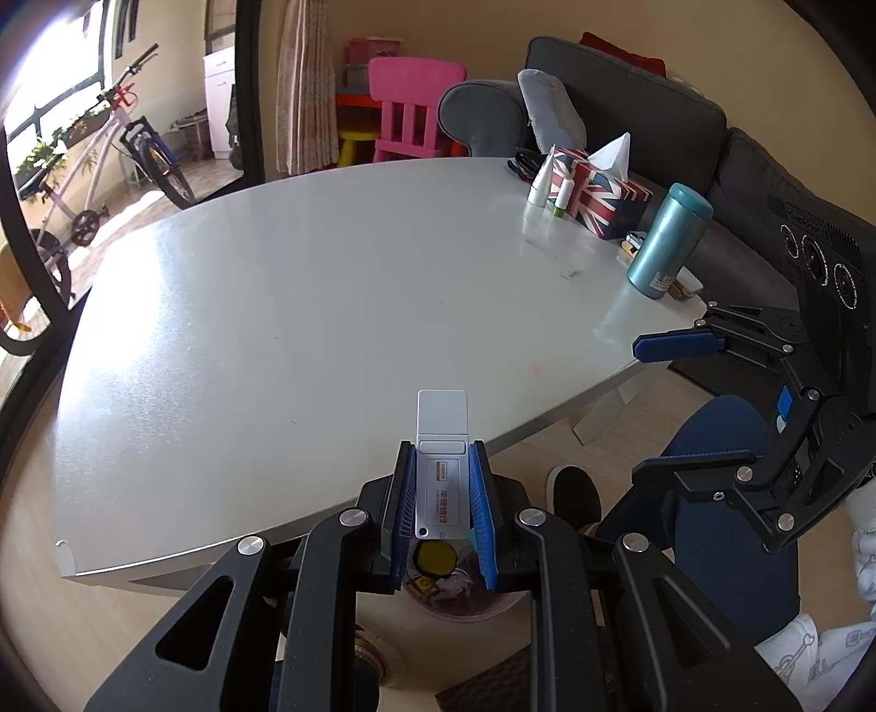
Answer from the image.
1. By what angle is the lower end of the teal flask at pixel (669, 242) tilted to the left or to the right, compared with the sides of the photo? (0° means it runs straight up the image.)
Left by 28 degrees.
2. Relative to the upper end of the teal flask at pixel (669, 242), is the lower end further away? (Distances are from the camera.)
Yes.
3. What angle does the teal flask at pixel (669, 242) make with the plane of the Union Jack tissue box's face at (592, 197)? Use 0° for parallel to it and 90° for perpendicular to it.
0 degrees.
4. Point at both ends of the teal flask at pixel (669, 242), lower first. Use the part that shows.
(641, 292) and (695, 190)
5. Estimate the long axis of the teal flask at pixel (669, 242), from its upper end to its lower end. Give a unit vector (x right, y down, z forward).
(-0.10, 0.64, 0.76)
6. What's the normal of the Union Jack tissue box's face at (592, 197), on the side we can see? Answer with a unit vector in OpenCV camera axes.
(-0.86, 0.33, -0.39)
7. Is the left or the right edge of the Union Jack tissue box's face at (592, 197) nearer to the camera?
Right.
